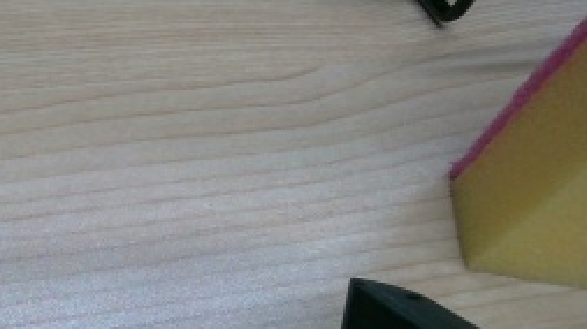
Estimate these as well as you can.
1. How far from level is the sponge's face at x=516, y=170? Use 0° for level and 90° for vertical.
88°.
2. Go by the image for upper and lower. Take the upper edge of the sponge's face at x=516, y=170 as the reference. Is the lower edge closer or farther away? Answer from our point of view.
Closer.
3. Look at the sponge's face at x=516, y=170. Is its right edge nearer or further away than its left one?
Nearer.
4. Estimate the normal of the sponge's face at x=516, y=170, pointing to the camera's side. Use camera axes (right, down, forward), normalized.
(-0.96, -0.16, -0.22)
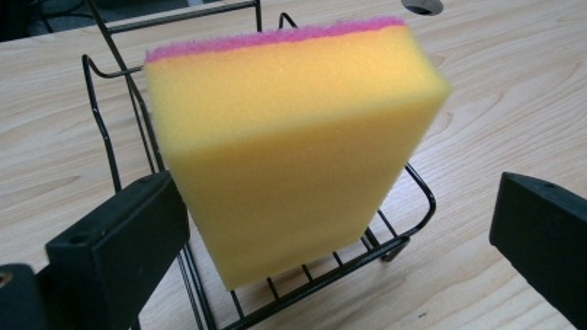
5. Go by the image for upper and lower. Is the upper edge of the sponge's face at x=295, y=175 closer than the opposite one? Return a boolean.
True
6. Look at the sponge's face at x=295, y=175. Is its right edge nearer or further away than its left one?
Further away.
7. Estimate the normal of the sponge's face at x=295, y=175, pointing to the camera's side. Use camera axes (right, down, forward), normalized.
(0.31, 0.79, -0.53)
